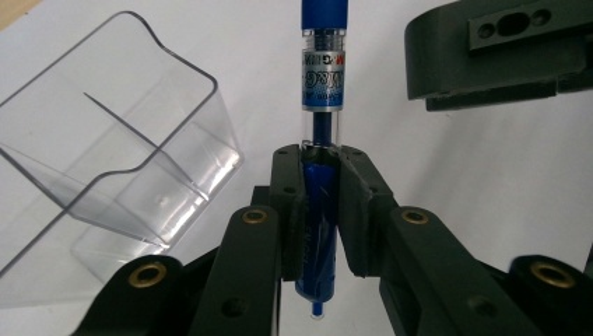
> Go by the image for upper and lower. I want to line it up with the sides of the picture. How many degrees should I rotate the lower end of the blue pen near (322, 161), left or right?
turn it right by 1 degree
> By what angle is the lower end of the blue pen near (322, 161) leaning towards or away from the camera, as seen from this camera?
away from the camera by 11 degrees
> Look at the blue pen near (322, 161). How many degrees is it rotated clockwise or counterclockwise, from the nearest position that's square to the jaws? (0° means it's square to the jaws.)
0 degrees
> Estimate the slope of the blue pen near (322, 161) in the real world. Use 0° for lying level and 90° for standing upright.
31 degrees
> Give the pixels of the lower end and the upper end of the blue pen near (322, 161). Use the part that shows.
(318, 318) and (325, 0)
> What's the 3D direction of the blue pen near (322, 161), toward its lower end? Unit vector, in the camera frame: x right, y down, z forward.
x=-0.01, y=0.99, z=0.17
